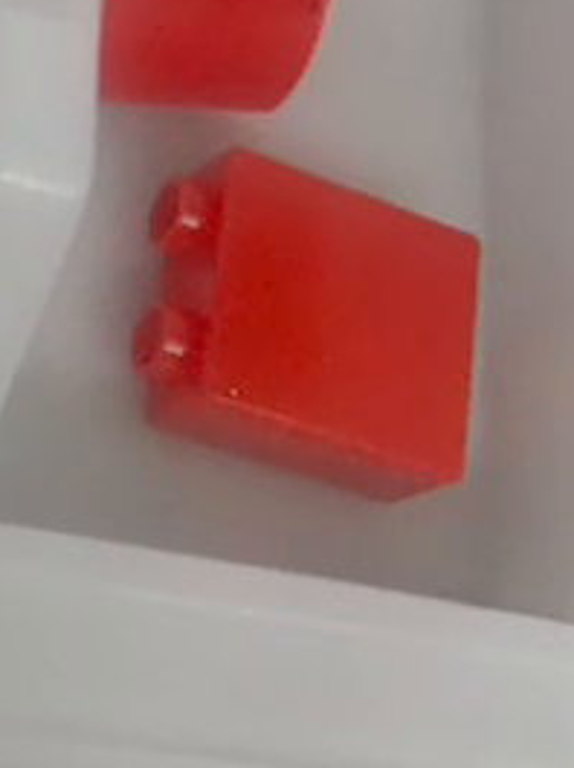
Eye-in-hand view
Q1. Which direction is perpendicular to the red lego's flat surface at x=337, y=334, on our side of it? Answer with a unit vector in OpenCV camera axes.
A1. (0.51, -0.21, -0.84)

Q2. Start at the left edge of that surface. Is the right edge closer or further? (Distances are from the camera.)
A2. further

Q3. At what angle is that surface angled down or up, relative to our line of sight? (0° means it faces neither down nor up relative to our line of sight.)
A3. up by 16 degrees

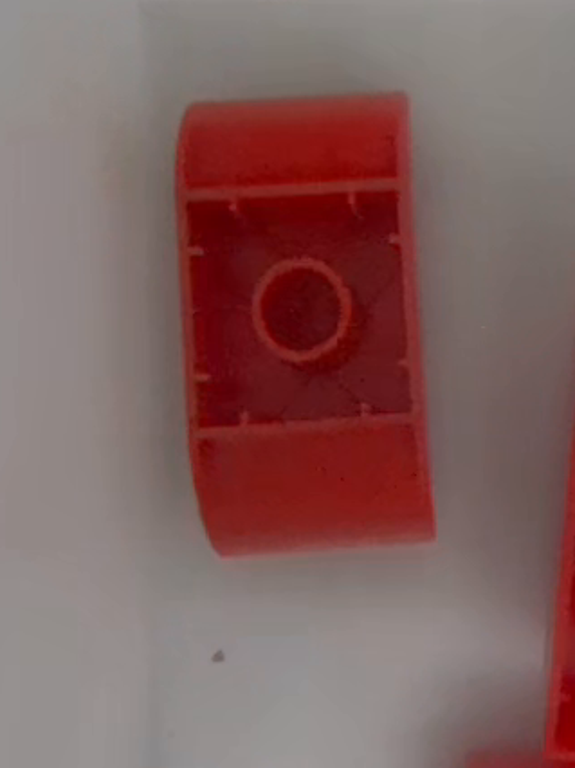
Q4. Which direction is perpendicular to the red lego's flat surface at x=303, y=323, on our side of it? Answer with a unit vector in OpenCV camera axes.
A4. (-0.13, -0.11, -0.99)

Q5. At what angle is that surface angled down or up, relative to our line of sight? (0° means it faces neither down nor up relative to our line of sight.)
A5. up by 9 degrees

